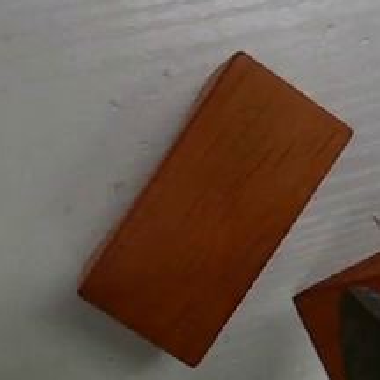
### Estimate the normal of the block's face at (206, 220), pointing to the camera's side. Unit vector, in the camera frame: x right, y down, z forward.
[0.10, 0.03, -0.99]

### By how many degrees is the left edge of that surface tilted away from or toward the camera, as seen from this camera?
7° toward

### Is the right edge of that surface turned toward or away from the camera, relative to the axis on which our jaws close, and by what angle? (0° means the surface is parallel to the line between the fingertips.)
4° away

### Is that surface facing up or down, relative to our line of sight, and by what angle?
4° down

